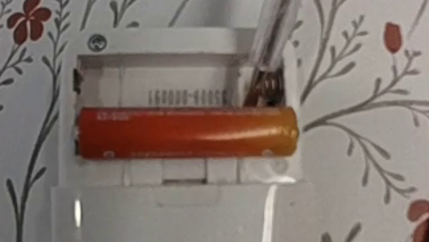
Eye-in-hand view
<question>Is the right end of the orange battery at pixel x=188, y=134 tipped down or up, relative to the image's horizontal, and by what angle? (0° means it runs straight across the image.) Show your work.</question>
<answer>Ends: right x=298, y=133; left x=78, y=135
Result: 1° up</answer>
